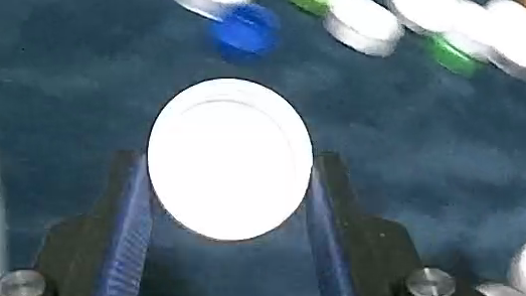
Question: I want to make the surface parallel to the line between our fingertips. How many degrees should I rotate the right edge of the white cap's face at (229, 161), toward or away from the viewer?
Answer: turn it toward the viewer by 7 deg

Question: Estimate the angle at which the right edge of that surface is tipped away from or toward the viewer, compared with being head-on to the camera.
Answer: away by 7 deg

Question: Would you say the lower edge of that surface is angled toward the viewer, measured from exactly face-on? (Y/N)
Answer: Y

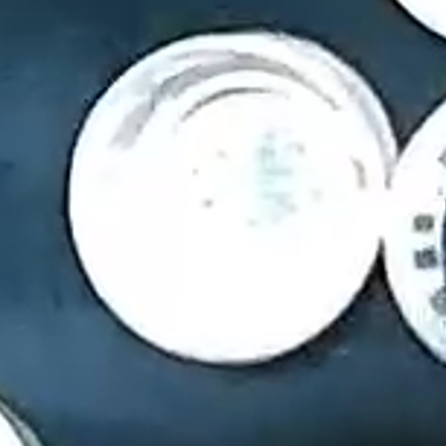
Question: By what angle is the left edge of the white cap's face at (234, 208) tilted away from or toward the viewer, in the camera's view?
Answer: away by 16 deg

